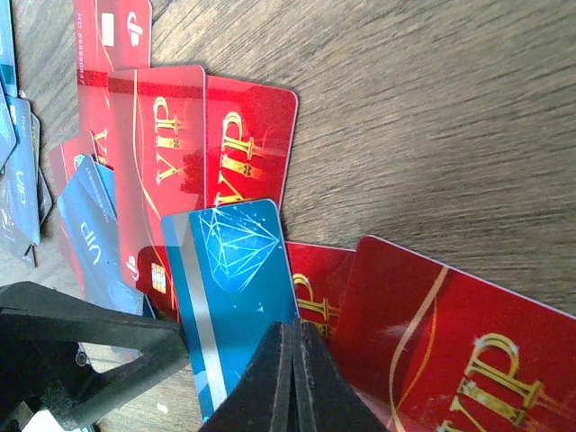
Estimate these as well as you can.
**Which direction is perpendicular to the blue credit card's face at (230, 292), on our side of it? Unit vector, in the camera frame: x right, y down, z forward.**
(-0.56, 0.19, -0.81)

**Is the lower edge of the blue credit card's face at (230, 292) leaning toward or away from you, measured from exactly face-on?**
Away from me.

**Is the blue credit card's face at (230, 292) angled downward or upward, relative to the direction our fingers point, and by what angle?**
12 deg upward.

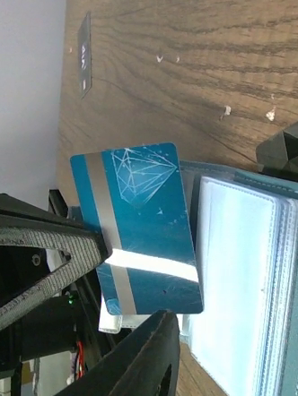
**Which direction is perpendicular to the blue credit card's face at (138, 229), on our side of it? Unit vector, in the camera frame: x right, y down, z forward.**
(-0.40, 0.18, -0.90)

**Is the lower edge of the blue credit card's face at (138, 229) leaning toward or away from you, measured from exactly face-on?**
Away from me.

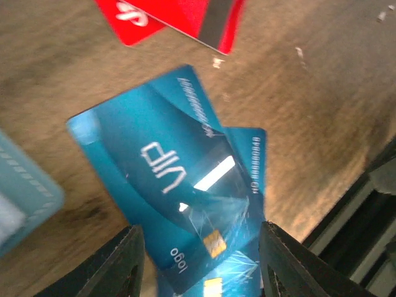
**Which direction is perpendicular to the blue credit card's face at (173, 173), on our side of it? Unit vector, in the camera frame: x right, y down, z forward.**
(0.37, 0.05, -0.93)

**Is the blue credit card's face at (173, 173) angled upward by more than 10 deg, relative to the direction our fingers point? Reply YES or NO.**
YES

